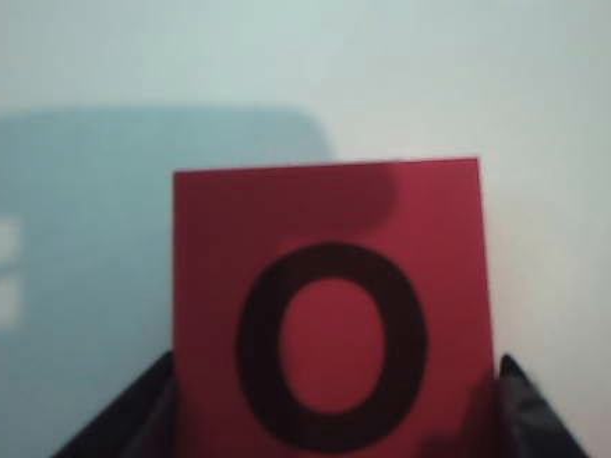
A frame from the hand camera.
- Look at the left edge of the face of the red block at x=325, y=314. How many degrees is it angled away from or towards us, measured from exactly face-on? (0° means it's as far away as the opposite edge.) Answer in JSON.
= {"direction": "away", "degrees": 4}
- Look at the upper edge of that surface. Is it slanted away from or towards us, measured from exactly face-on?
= Towards.
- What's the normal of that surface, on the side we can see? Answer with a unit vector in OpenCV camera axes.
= [-0.11, 0.08, -0.99]
